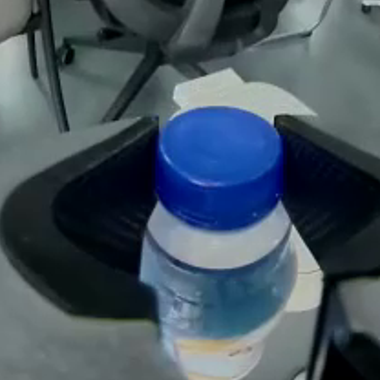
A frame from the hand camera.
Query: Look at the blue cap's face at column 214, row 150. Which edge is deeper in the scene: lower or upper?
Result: Upper.
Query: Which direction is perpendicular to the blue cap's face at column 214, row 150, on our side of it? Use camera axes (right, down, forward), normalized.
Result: x=-0.01, y=-0.43, z=-0.90
